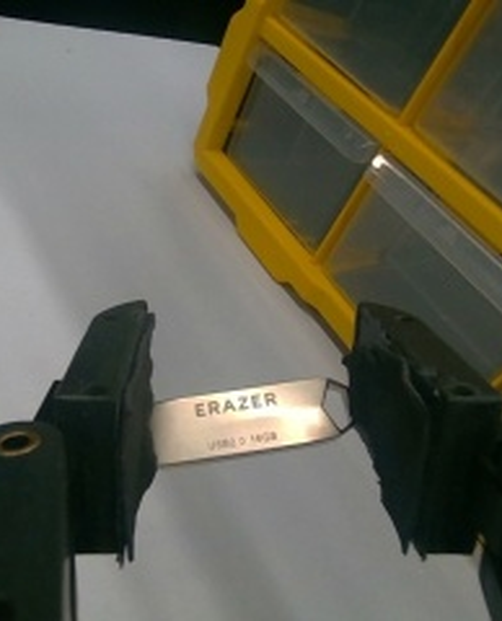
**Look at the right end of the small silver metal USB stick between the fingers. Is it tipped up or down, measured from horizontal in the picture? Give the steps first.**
Ends: right (349,407); left (153,438)
Result: Up

